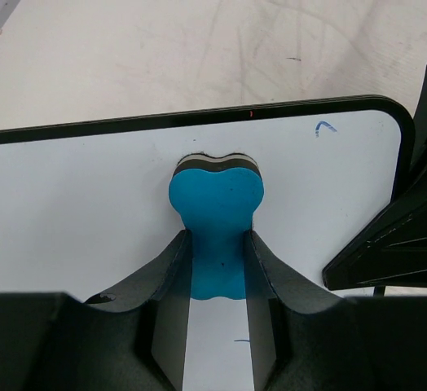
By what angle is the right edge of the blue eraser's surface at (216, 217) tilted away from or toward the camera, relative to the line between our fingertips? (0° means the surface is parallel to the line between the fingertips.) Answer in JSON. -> {"direction": "none", "degrees": 0}
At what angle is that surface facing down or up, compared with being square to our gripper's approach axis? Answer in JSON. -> {"direction": "up", "degrees": 25}
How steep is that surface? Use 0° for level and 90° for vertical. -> 33°
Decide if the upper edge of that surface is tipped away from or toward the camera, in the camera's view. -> Toward
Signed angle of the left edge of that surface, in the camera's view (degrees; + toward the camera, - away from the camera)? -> -1
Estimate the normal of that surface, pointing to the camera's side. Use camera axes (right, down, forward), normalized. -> [-0.02, 0.42, -0.91]
